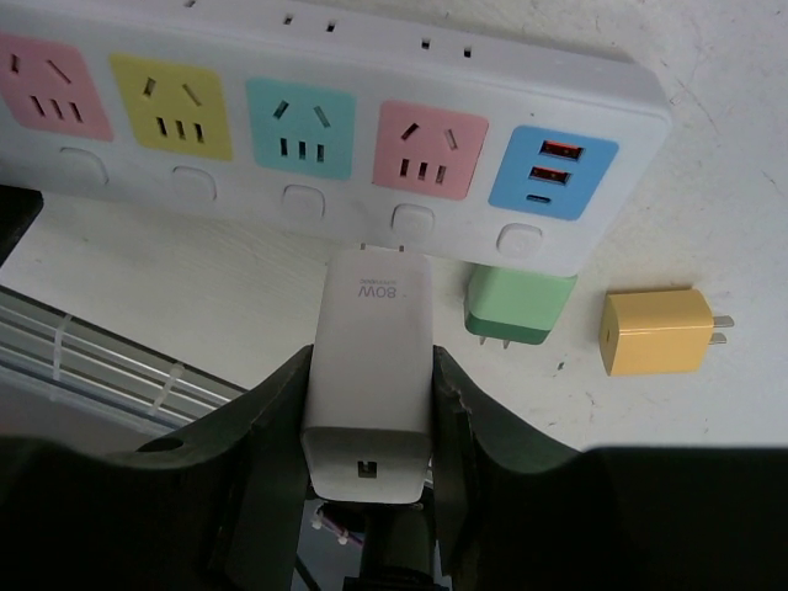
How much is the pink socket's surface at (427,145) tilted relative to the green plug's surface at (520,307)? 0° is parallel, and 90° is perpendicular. 4°
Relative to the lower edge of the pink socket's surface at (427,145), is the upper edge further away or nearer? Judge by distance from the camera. nearer
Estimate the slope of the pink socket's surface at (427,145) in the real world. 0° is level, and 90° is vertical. 2°
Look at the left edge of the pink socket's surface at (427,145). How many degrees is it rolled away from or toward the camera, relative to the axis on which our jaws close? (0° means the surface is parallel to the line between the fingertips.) 5° away
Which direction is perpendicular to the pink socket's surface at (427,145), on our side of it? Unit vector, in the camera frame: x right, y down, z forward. [-0.10, 0.71, -0.69]
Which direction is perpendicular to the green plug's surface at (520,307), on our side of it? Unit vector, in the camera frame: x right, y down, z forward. [-0.11, 0.66, -0.75]
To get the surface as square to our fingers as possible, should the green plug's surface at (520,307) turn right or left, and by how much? turn it 6° right
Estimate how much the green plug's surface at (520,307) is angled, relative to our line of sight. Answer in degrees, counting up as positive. -43
